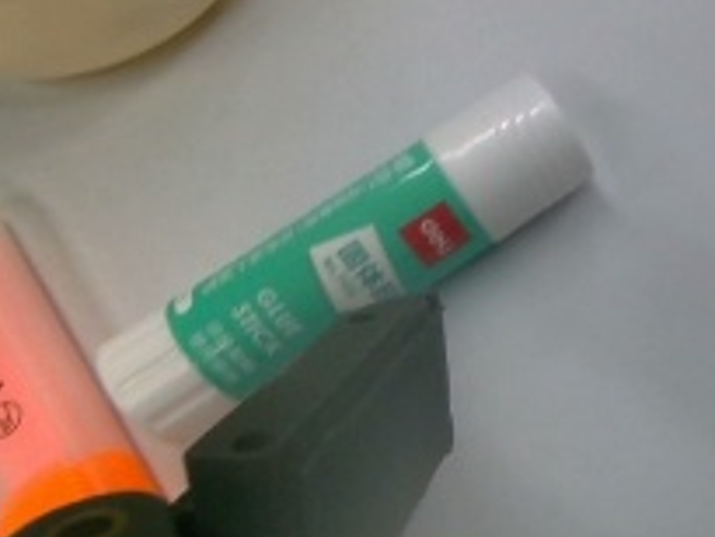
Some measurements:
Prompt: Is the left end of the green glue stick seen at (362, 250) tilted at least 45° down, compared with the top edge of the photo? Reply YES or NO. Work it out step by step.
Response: Ends: left (116, 405); right (566, 121)
Result: NO

